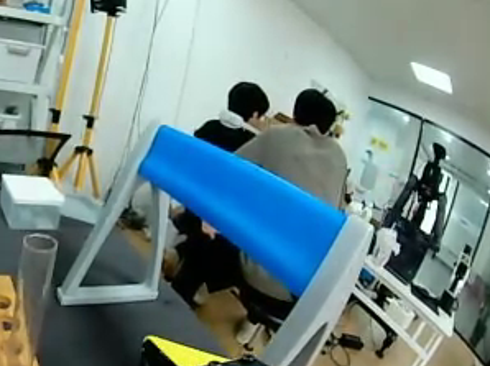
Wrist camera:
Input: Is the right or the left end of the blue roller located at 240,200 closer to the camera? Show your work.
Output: Ends: right 322,263; left 151,143
Axis, left to right (right, down, forward): (0.69, 0.39, -0.61)
Result: Right.
